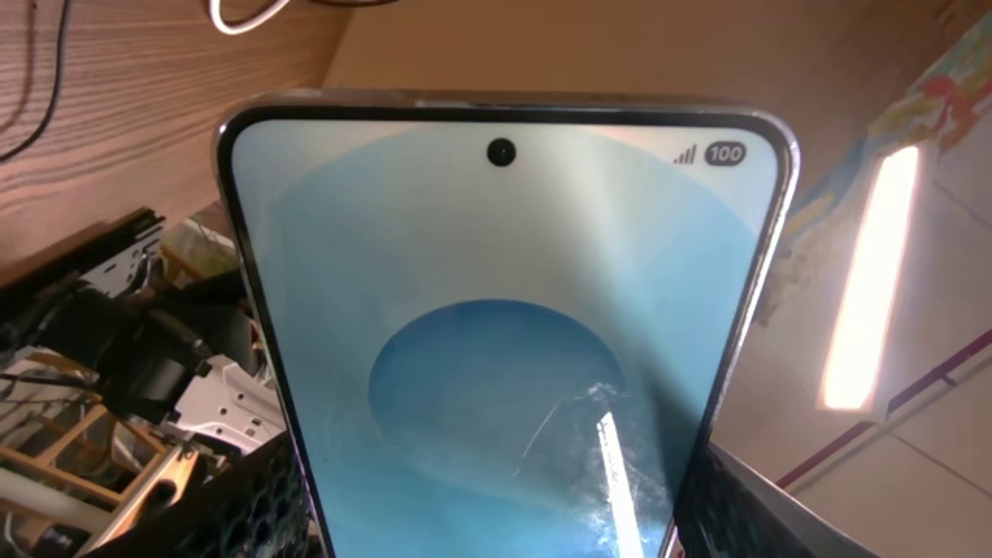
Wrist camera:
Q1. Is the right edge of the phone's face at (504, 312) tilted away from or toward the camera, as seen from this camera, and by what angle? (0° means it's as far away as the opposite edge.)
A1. 0°.

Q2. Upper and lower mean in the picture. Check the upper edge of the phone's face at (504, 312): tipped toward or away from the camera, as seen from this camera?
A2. Toward.

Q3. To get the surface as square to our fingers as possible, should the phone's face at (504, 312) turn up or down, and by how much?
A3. Turn it 2° up.

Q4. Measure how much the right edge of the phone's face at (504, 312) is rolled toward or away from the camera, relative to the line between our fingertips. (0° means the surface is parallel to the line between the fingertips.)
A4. 0°.

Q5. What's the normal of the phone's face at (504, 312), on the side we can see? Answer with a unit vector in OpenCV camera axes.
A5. [-0.01, 0.46, -0.89]

